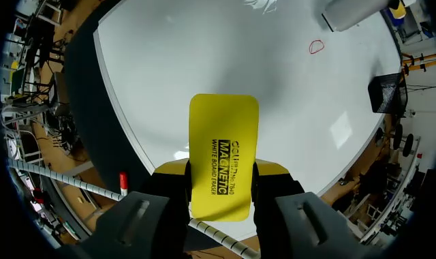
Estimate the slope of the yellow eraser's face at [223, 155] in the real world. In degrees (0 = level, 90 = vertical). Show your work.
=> Normal (right, down, forward): x=-0.01, y=0.07, z=-1.00
Up: x=-0.04, y=0.19, z=-0.98
Result: 7°.
